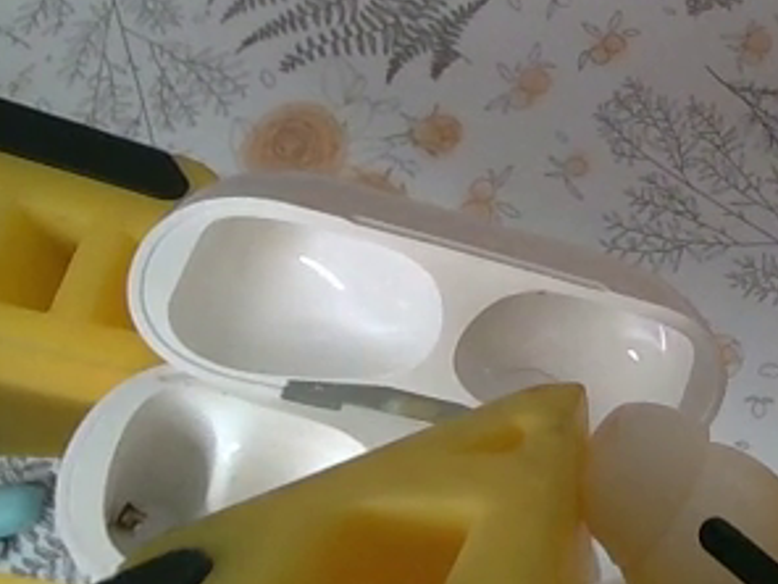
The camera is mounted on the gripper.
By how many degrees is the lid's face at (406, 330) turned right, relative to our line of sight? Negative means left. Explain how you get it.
Normal (right, down, forward): (-0.11, 0.50, -0.86)
Result: -6
